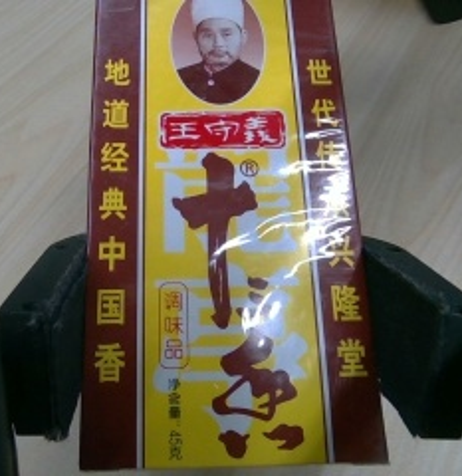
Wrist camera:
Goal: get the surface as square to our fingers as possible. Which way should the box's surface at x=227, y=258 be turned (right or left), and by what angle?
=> 0 degrees.
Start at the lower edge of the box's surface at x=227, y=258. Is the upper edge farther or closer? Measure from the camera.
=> Farther.
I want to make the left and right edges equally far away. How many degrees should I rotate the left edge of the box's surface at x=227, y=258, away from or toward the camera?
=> Turn it 6 degrees away from the camera.
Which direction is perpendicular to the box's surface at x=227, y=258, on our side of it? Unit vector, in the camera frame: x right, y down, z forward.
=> x=0.11, y=-0.25, z=-0.96
